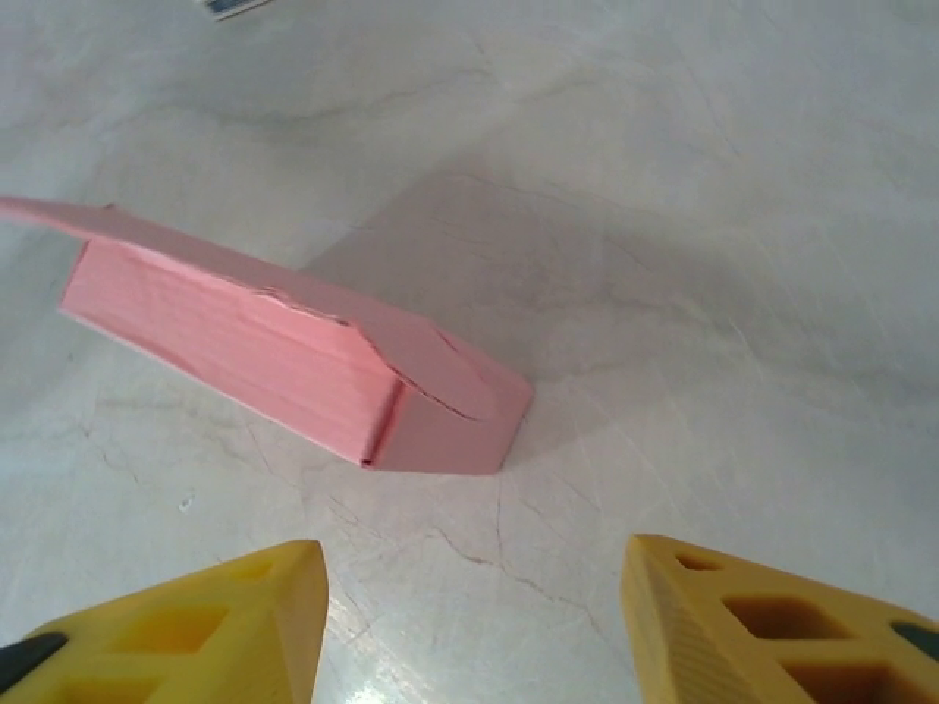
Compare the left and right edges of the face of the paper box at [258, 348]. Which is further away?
left
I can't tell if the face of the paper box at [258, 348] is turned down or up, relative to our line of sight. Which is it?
up
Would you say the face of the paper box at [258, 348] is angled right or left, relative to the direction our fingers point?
left
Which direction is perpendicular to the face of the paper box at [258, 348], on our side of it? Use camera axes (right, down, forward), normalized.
x=-0.37, y=-0.19, z=-0.91
